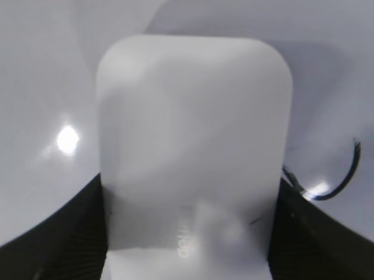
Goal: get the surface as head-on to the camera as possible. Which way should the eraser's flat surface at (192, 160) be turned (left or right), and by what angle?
turn it right by 2 deg
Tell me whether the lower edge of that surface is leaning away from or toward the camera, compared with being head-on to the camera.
away
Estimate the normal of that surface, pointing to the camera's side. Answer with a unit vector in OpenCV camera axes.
x=-0.06, y=0.27, z=-0.96
